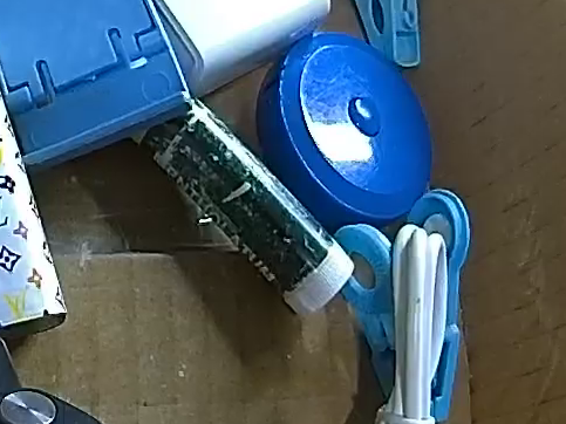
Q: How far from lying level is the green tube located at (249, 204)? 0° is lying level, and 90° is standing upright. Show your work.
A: Ends: upper (160, 114); lower (332, 297)
Axis, lower to upper (right, down, forward): (-0.71, -0.70, -0.06)
Up: (0.56, -0.33, -0.76)
Result: 6 degrees
